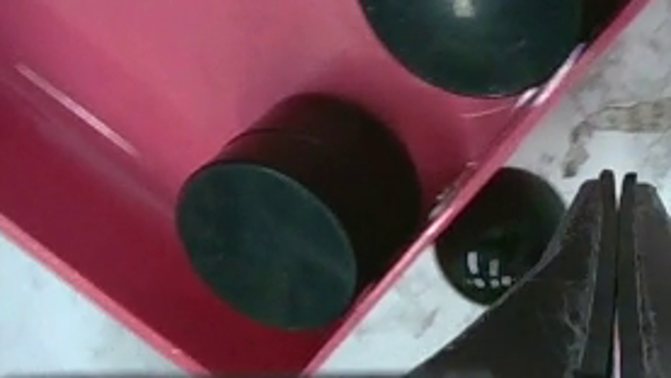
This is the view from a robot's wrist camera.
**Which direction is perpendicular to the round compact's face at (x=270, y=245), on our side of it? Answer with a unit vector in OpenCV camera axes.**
(-0.52, 0.44, -0.73)

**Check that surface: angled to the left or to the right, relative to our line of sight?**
left

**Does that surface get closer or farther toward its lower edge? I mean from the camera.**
farther

